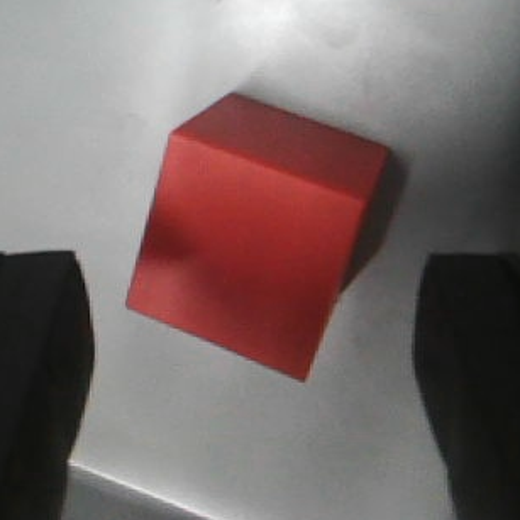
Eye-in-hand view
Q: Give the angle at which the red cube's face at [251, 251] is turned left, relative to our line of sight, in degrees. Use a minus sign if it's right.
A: 17
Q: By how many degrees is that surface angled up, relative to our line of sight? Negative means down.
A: -20
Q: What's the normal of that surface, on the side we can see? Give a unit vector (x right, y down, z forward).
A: [-0.26, 0.34, -0.90]
